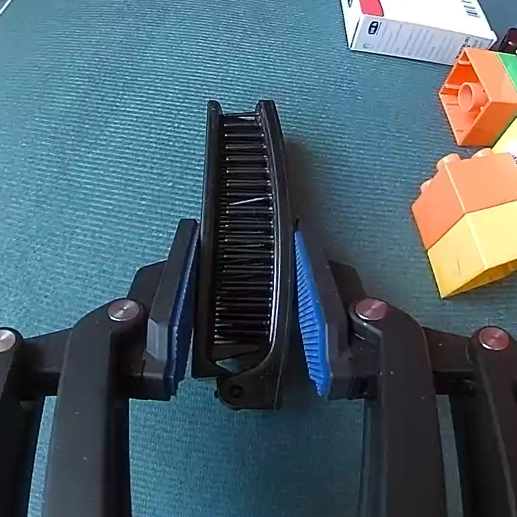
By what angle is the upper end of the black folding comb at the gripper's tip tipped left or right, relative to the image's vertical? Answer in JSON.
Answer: {"direction": "right", "degrees": 1}
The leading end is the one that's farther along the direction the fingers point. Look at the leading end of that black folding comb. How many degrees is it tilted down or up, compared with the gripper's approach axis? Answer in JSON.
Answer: {"direction": "up", "degrees": 38}
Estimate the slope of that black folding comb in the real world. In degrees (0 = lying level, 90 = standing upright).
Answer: 2 deg.
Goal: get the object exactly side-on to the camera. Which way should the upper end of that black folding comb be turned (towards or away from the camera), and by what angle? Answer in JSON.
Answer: {"turn": "towards", "degrees": 21}
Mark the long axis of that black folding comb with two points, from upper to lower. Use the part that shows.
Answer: (244, 100) and (240, 409)
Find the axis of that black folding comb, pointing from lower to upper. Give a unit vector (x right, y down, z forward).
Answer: (0.00, -0.95, 0.31)
